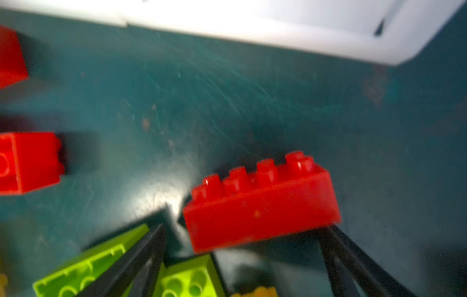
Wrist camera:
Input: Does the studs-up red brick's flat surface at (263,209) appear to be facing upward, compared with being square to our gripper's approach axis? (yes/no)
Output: yes
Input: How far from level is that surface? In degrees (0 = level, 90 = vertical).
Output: 1°
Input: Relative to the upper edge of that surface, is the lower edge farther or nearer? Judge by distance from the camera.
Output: farther
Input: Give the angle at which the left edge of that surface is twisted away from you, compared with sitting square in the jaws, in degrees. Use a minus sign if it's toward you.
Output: 7
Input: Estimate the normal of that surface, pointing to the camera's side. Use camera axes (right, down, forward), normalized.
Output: x=-0.14, y=0.10, z=-0.99
